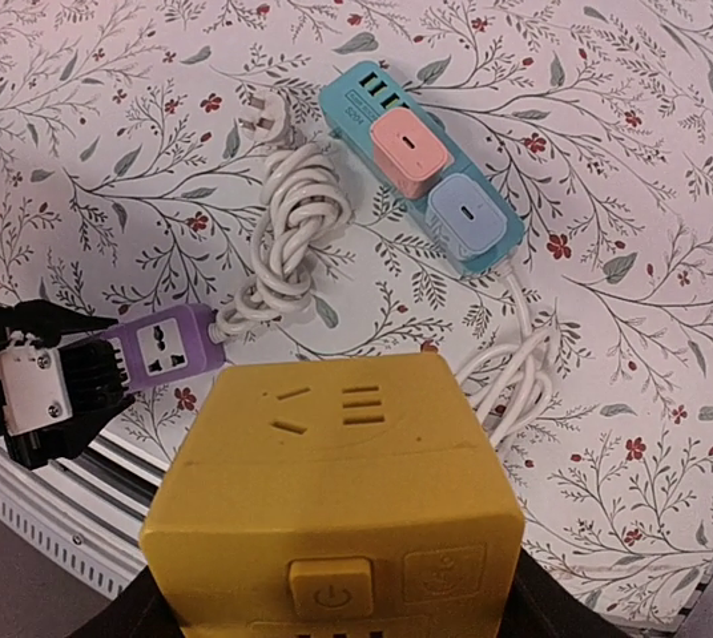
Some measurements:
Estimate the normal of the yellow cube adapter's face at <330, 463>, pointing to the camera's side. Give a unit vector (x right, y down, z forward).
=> (-0.05, -0.93, -0.37)
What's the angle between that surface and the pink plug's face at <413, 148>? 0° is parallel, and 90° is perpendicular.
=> 70°
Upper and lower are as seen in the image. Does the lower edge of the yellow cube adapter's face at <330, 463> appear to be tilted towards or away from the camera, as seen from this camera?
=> towards
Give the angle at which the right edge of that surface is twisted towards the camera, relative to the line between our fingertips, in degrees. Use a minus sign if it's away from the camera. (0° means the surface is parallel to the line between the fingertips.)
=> 3
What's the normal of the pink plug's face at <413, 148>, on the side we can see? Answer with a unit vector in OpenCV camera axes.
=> (-0.09, 0.04, -1.00)
